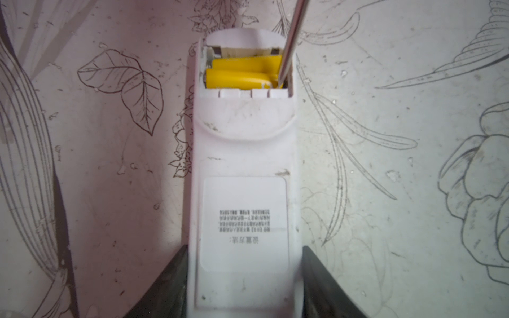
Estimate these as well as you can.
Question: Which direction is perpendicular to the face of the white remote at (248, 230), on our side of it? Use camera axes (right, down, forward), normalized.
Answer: (0.03, -0.16, -0.99)

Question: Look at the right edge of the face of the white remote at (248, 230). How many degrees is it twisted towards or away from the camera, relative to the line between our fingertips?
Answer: 2° towards

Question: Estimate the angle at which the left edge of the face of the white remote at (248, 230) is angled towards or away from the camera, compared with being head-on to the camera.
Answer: 0°

